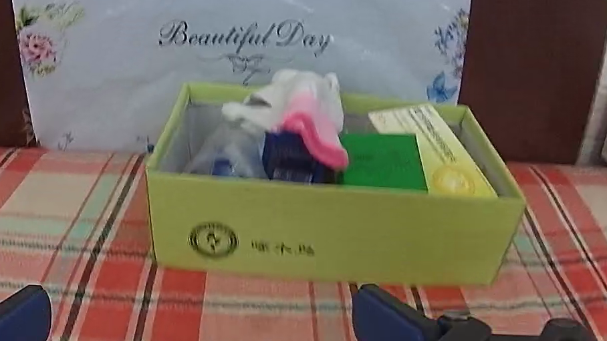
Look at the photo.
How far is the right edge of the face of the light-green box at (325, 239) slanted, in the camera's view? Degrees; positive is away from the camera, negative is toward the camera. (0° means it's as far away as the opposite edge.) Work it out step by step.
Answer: Normal (right, down, forward): x=0.02, y=0.55, z=-0.84
Result: 3
